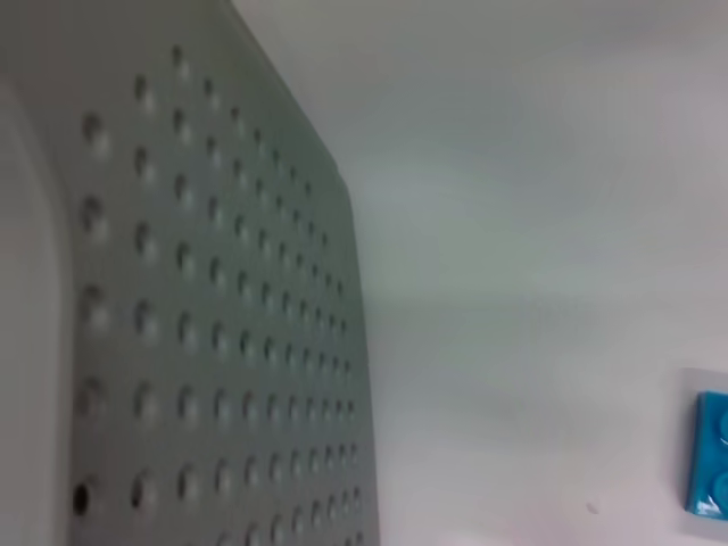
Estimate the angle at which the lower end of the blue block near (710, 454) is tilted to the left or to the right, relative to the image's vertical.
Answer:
to the left by 4°
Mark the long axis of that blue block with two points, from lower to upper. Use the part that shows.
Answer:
(705, 516) and (714, 392)
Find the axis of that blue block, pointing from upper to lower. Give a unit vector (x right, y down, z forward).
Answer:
(-0.16, 0.97, -0.20)
